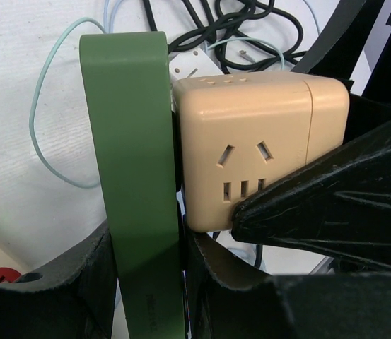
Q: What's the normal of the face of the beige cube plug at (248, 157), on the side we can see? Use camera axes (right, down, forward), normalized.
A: x=0.15, y=0.43, z=-0.89
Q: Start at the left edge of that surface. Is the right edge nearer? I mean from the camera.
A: No
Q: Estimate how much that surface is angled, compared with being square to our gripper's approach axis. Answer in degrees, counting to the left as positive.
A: -3
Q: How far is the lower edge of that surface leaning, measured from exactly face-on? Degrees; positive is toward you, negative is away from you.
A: -25
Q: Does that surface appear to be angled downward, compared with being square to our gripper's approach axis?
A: No
